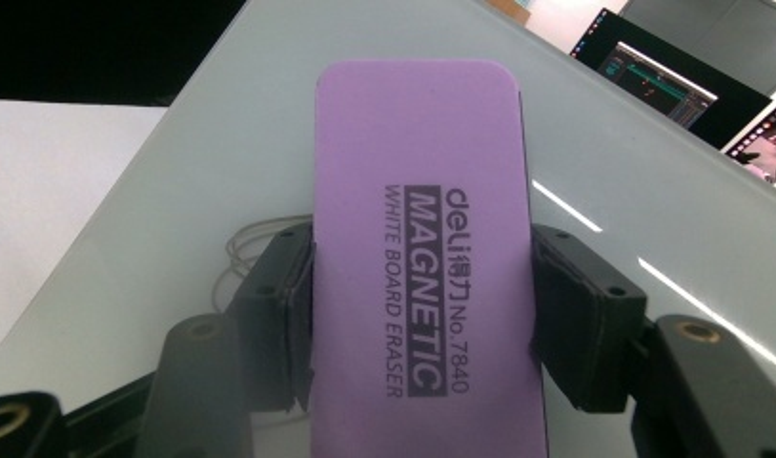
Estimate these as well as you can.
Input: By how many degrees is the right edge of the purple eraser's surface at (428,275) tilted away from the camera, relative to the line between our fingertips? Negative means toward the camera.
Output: -1
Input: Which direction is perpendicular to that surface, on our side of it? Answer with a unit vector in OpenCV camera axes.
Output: (0.00, -0.11, -0.99)
